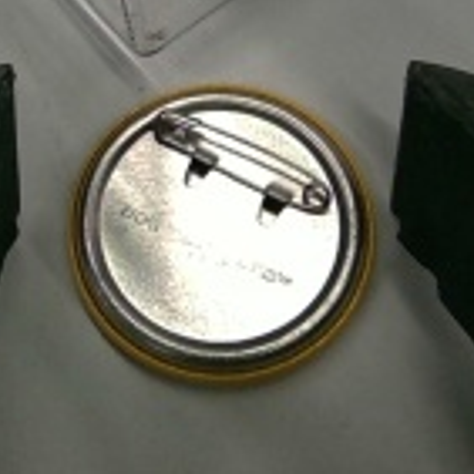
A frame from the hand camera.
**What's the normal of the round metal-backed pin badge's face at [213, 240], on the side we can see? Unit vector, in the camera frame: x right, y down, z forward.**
x=-0.01, y=-0.27, z=-0.96

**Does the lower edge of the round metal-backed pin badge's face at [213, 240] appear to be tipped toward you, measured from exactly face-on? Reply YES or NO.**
YES

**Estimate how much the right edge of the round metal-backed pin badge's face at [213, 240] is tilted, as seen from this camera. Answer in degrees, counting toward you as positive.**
2

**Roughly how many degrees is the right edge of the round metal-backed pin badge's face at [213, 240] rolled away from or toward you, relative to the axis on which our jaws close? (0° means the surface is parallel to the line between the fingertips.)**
7° toward.

